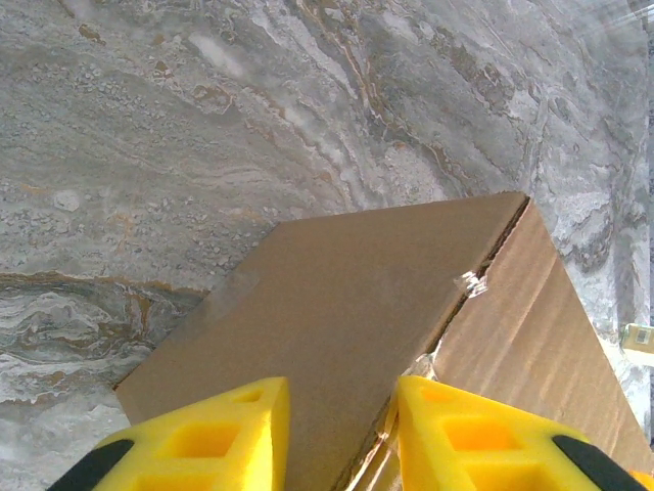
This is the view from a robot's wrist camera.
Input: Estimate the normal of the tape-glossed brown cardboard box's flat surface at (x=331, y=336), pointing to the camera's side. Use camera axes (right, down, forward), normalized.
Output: [-0.56, -0.75, -0.36]
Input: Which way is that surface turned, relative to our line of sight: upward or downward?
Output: Up.
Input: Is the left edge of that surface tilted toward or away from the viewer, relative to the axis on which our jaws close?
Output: Away.
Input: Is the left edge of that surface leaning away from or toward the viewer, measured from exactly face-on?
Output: Away.
